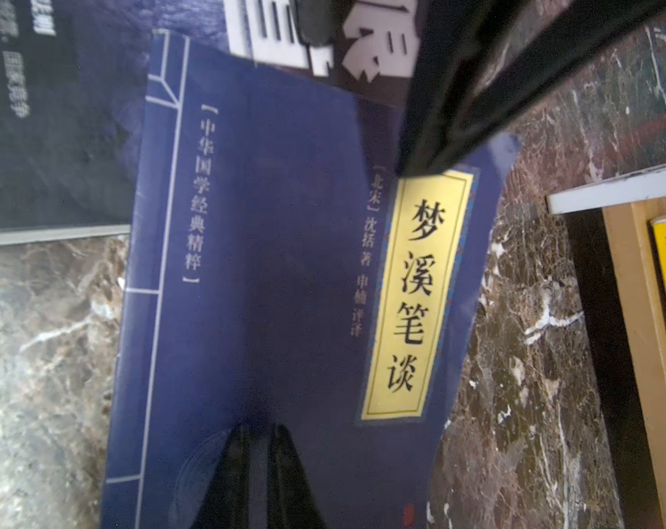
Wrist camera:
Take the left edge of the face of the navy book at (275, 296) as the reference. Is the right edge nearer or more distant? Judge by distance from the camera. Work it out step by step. Normal (right, down, forward): (0.54, 0.05, -0.84)
Result: More distant
